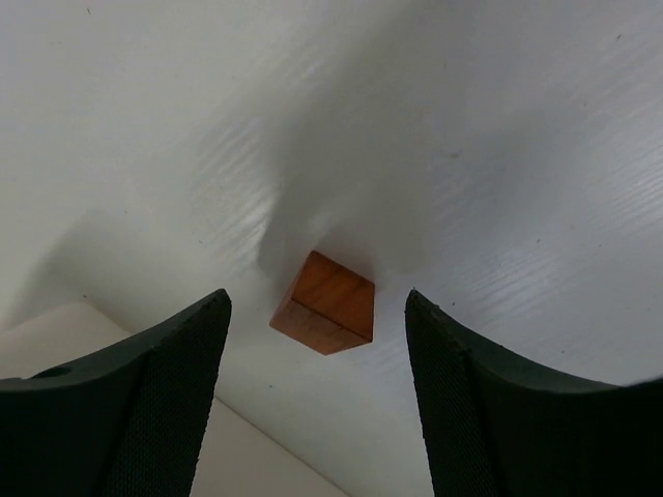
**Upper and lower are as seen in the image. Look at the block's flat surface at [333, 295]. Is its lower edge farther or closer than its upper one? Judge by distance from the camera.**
Closer.

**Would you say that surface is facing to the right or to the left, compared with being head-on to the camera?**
Right.

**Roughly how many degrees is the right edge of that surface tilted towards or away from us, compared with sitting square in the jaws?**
Away by 20 deg.

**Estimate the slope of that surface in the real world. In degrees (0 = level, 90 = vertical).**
66 deg.

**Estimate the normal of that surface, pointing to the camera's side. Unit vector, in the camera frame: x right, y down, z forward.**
(0.34, -0.61, -0.72)

